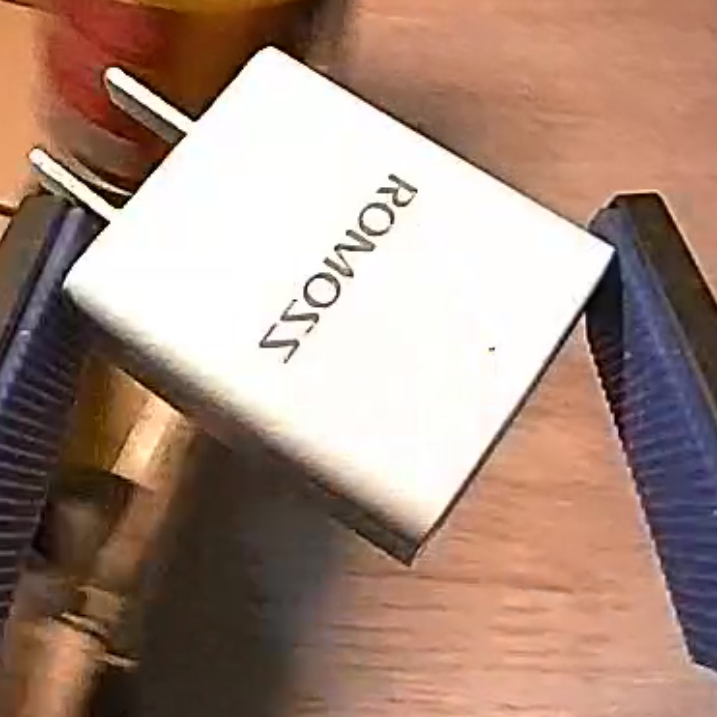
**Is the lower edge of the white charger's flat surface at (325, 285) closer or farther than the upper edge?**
closer

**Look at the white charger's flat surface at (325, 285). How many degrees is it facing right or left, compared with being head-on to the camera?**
1° left

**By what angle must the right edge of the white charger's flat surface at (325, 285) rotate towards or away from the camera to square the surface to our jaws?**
turn it 1° away from the camera

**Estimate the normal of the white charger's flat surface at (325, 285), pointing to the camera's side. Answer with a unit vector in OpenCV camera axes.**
x=0.01, y=-0.26, z=-0.97

